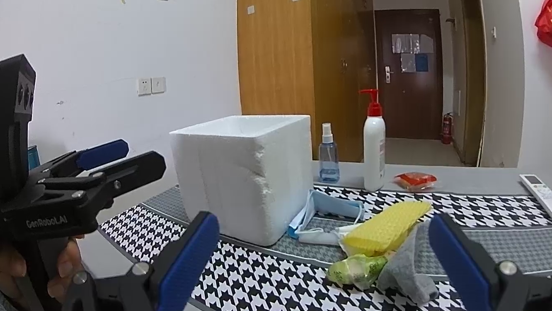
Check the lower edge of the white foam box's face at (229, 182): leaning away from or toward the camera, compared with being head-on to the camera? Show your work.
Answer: Normal (right, down, forward): x=-0.47, y=0.28, z=-0.84
Result: away
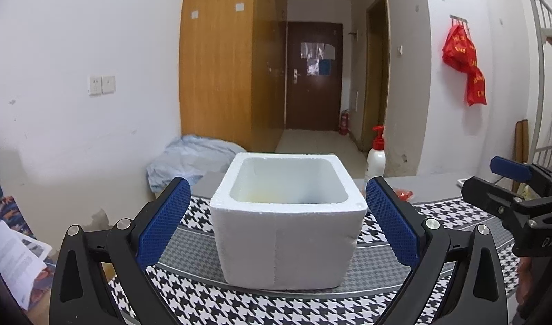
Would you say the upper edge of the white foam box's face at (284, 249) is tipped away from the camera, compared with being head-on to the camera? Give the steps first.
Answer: Normal (right, down, forward): x=-0.08, y=0.39, z=-0.92
Result: no
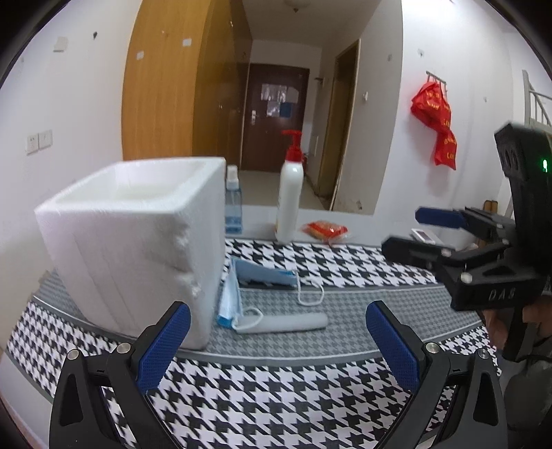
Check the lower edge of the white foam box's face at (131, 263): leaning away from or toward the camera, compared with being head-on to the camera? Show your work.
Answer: Normal (right, down, forward): x=0.08, y=0.46, z=-0.88
Result: away
